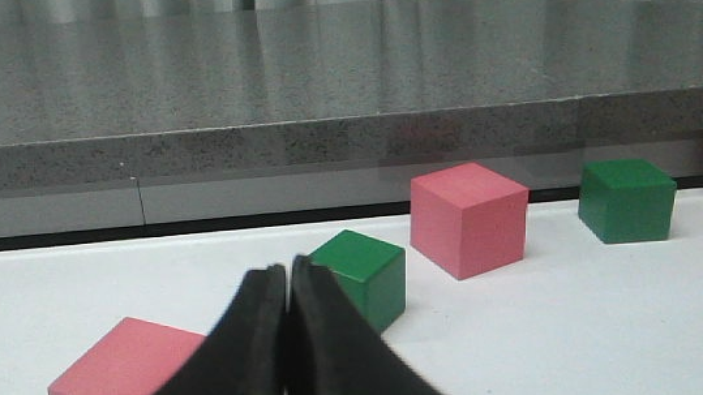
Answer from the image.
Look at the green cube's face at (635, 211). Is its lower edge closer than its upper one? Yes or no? No.
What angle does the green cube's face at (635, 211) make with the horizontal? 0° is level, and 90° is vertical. 89°.
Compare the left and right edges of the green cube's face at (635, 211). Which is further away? Right.
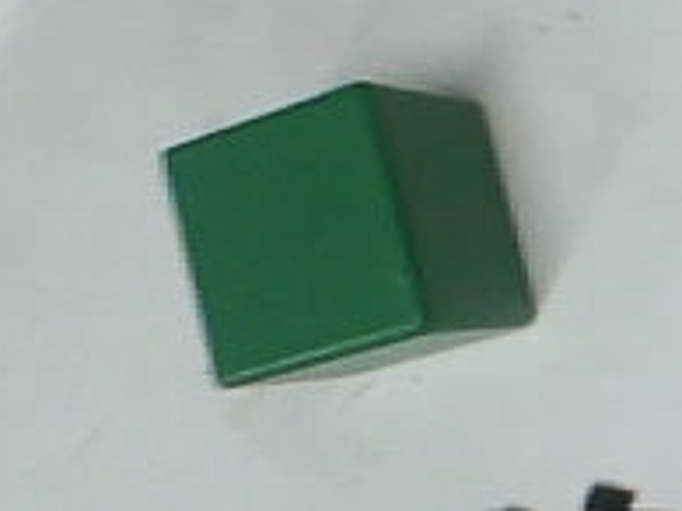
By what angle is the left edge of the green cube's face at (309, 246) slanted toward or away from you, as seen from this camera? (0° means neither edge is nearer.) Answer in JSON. {"direction": "away", "degrees": 34}
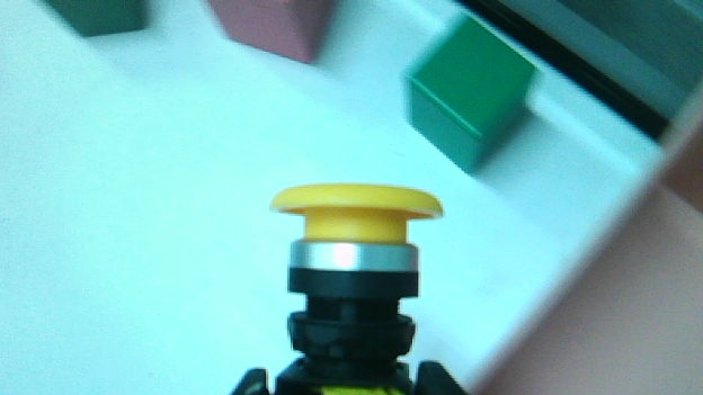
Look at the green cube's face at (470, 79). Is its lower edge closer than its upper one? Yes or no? Yes.
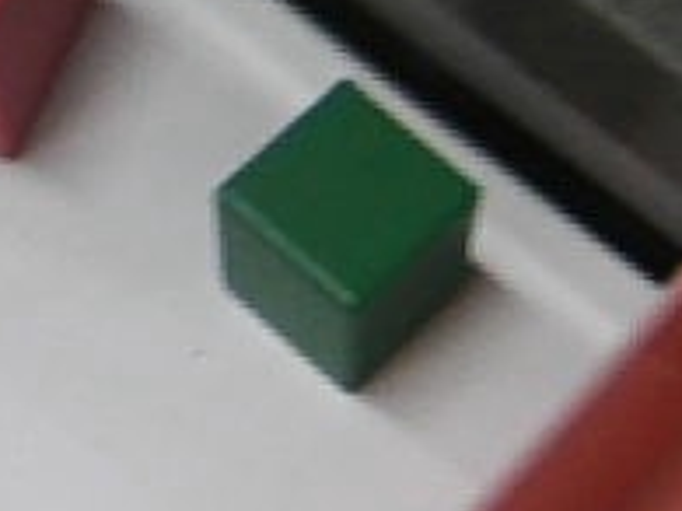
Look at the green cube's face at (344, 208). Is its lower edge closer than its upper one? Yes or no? Yes.
